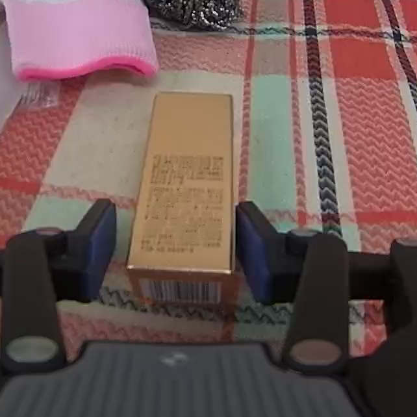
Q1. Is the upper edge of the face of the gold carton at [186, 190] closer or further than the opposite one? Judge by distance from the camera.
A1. further

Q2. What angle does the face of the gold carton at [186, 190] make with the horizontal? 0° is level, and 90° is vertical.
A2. 2°

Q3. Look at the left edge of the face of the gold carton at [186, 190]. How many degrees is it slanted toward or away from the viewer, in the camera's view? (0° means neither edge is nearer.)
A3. 2° away from the viewer

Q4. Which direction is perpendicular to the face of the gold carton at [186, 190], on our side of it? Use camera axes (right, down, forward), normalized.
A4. (0.00, -0.61, -0.79)

